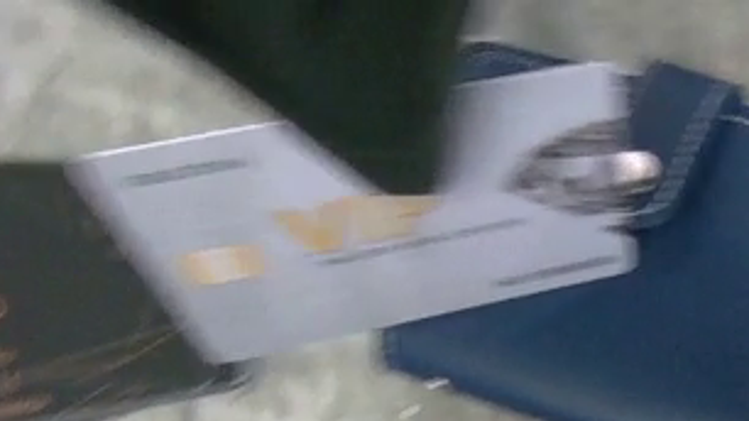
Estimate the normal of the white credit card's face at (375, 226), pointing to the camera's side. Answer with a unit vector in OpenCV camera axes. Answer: [0.15, 0.68, -0.72]
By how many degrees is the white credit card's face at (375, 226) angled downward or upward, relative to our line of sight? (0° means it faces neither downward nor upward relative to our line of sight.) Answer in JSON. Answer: {"direction": "down", "degrees": 44}
